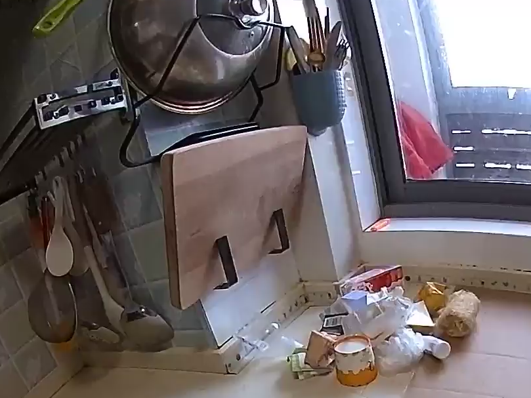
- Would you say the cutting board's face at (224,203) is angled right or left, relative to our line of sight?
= Right.
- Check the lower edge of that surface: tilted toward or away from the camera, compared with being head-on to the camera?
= Away.
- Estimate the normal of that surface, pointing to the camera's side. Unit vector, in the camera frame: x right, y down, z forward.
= [0.81, 0.21, -0.54]
